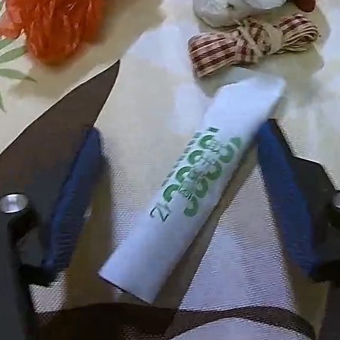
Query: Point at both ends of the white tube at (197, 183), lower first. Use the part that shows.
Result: (123, 292) and (264, 68)
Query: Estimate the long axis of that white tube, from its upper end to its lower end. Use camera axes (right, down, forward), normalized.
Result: (-0.52, 0.77, -0.36)
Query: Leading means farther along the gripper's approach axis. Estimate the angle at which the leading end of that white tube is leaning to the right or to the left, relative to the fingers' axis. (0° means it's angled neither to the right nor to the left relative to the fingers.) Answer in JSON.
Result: {"direction": "right", "degrees": 34}
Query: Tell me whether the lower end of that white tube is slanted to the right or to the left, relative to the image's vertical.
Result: Left.
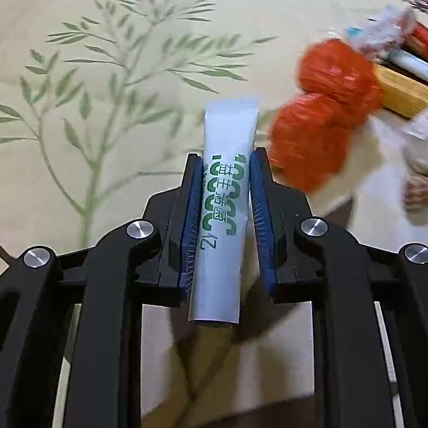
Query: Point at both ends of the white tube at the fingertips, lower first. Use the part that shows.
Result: (213, 323) and (232, 96)
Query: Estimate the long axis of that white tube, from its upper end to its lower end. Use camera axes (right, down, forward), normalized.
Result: (-0.09, 0.91, -0.41)
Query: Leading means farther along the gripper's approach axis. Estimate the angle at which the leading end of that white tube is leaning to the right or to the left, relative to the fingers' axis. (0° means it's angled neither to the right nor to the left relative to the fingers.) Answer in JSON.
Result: {"direction": "right", "degrees": 5}
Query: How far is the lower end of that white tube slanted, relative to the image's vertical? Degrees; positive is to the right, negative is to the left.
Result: -5
